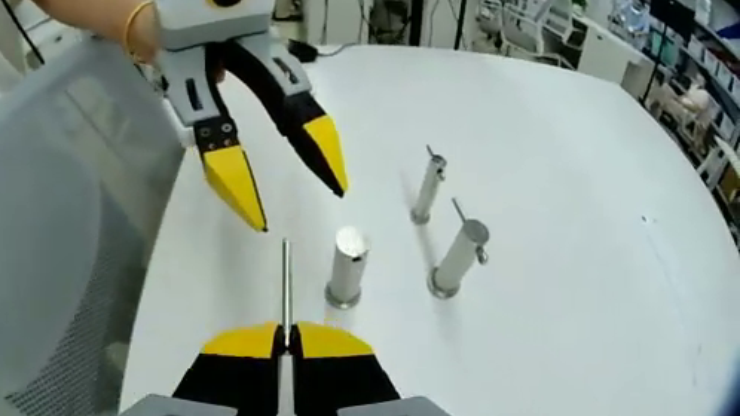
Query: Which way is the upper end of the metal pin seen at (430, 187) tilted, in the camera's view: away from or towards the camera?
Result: towards
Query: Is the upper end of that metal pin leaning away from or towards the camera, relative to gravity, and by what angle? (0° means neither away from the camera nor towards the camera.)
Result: 0°
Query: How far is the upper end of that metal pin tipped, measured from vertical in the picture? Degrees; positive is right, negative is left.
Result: 19
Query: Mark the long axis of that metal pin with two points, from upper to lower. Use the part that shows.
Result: (442, 150) and (416, 223)
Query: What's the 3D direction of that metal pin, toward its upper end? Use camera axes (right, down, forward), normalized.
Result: x=0.14, y=-0.67, z=-0.73
